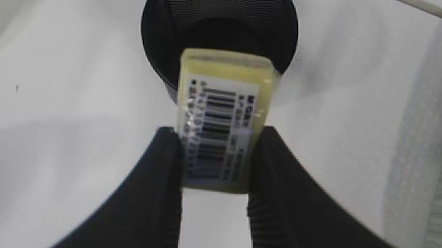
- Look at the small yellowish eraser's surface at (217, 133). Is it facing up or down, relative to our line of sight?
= down
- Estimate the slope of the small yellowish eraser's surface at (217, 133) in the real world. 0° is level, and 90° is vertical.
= 31°
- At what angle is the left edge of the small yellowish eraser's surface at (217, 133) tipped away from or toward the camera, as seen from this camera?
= 1° toward
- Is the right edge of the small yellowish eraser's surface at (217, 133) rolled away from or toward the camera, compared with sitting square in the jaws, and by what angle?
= 0°
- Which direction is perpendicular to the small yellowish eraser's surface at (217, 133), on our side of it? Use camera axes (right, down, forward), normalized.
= (0.03, 0.41, -0.91)
